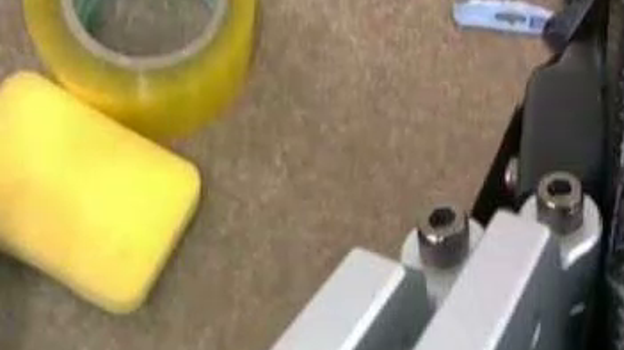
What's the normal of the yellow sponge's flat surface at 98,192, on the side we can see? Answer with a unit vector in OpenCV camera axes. x=0.10, y=-0.31, z=-0.95
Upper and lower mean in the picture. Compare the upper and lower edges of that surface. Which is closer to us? The lower edge
